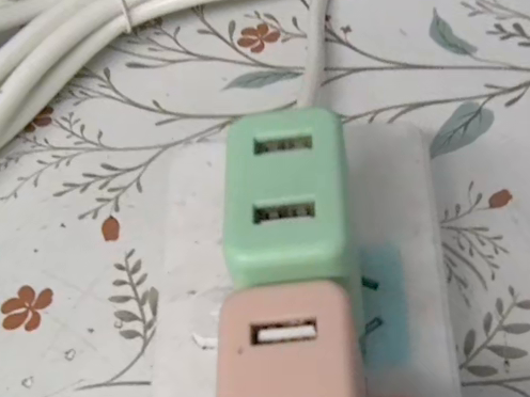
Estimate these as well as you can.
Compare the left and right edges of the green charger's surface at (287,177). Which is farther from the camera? the left edge
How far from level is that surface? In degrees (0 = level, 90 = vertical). 2°
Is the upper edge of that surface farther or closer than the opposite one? farther
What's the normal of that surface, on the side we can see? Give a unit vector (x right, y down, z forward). (-0.18, -0.65, -0.74)
